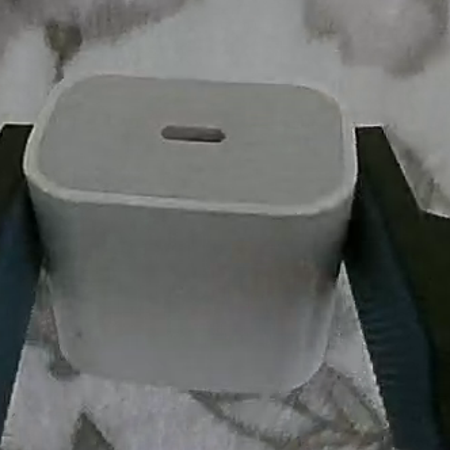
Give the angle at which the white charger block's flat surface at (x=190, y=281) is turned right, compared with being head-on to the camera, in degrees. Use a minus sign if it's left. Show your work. Normal (right, down, forward): [-0.03, 0.73, -0.68]
Result: -6
